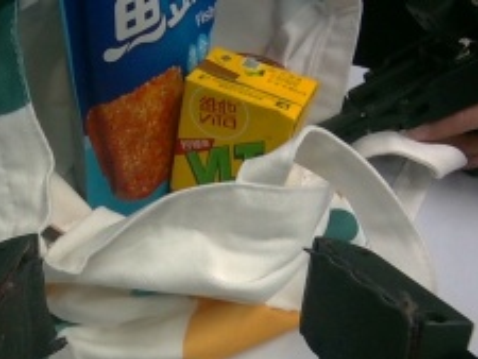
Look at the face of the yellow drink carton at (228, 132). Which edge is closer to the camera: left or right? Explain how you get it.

Normal (right, down, forward): x=-0.35, y=0.57, z=-0.74
Result: The right edge.

